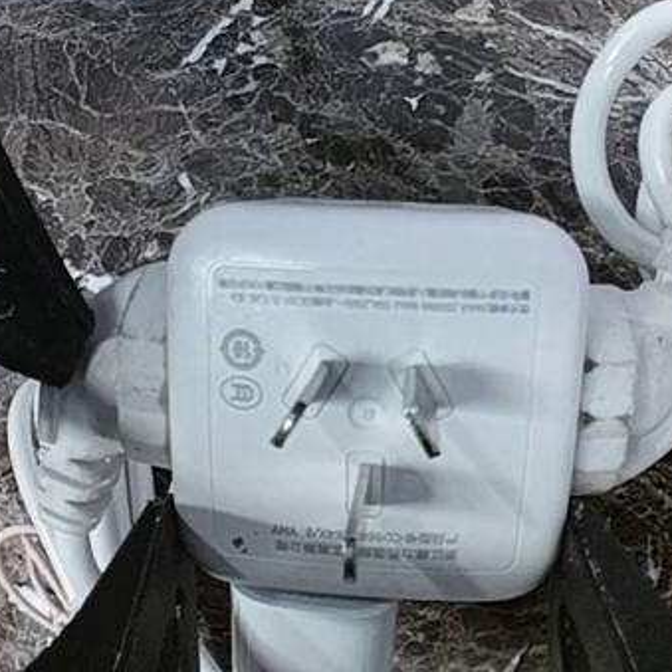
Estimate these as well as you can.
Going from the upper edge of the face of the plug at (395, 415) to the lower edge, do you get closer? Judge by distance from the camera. Nope
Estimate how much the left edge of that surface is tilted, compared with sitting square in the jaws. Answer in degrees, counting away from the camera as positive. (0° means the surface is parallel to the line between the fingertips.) 1
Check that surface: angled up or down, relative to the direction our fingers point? Up
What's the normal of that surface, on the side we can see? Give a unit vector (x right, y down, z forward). (-0.12, 0.19, -0.97)
